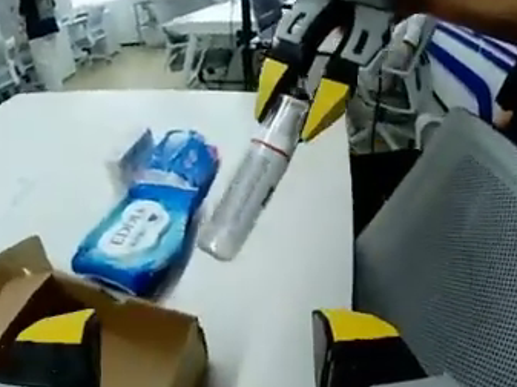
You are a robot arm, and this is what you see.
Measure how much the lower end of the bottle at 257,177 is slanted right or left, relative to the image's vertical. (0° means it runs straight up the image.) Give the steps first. Ends: lower 213,255; upper 300,98
Result: Left by 29 degrees
